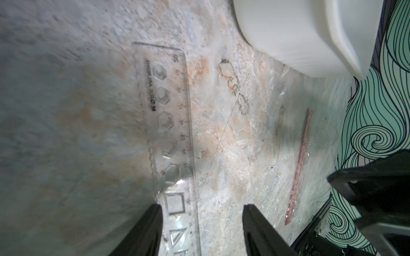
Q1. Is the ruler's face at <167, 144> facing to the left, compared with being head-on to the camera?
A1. no

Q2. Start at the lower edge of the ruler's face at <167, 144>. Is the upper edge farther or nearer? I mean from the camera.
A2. nearer

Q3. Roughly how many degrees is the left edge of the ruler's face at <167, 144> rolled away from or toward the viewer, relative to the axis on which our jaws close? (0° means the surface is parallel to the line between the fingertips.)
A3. 38° toward the viewer

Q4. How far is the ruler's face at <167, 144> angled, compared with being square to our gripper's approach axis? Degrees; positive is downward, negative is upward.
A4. -15

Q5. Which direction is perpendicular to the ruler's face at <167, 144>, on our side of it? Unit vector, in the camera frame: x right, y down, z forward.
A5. [0.63, 0.14, -0.76]

